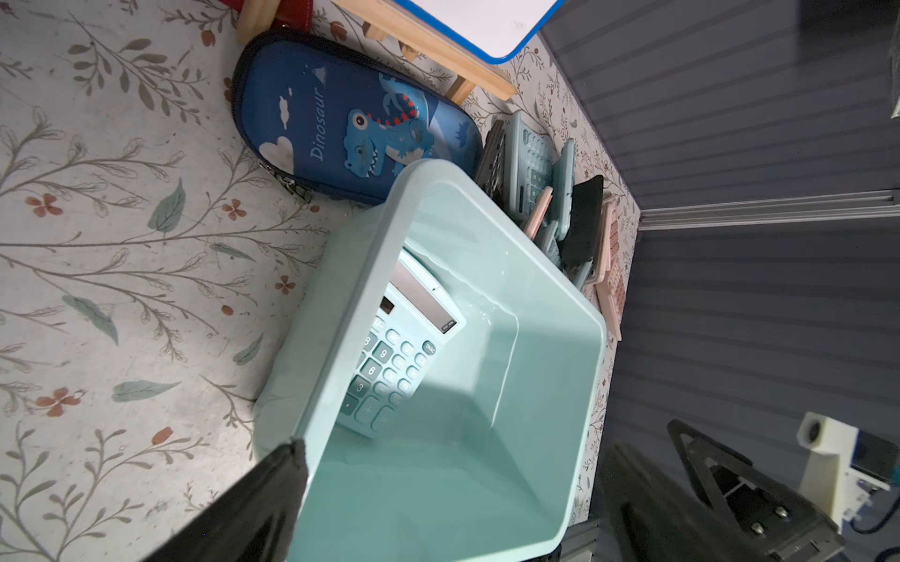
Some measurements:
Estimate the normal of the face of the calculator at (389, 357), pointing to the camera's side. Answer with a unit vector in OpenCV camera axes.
[0.60, 0.16, -0.78]
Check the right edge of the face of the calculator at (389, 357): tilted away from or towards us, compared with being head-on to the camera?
away
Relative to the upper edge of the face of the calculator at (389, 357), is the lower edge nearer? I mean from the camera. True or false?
false
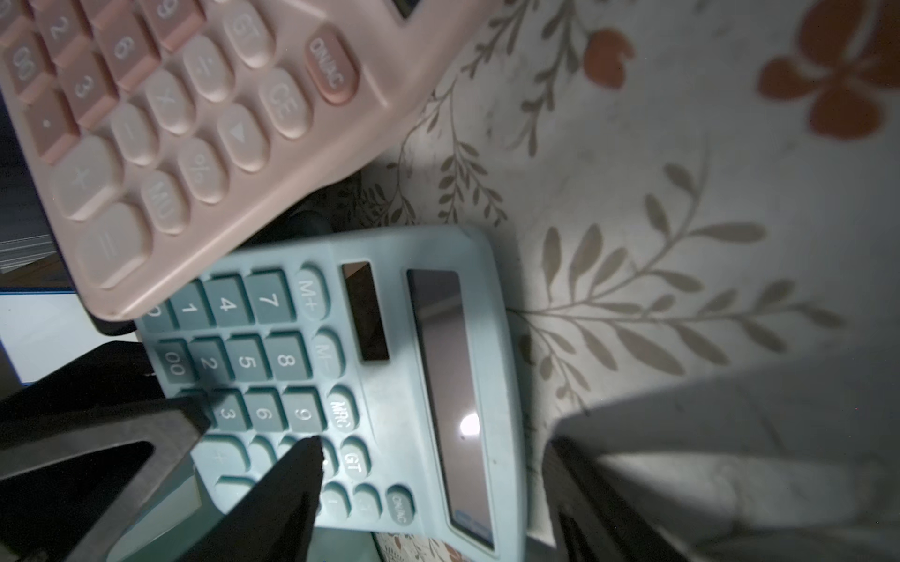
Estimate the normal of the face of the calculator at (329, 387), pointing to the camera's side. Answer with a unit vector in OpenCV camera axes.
[-0.16, 0.30, -0.94]
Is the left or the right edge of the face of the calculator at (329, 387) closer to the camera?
right
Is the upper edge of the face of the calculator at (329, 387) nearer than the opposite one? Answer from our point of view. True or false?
true
